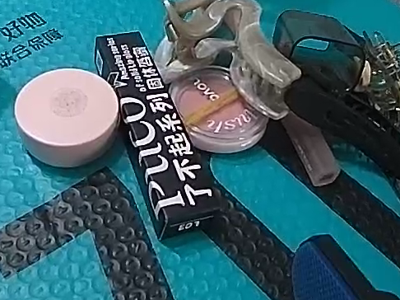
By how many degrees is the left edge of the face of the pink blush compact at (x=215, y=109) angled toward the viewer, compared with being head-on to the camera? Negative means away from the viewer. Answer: 10
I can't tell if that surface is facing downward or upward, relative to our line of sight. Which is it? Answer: upward
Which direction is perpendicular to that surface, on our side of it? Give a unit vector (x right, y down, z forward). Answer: x=0.12, y=-0.62, z=-0.77
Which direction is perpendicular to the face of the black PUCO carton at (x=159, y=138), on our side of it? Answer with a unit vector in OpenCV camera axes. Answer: x=0.18, y=-0.59, z=-0.79
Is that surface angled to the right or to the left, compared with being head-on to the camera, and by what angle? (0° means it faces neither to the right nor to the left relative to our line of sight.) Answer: to the right by 8°
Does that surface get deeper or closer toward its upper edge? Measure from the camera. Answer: deeper
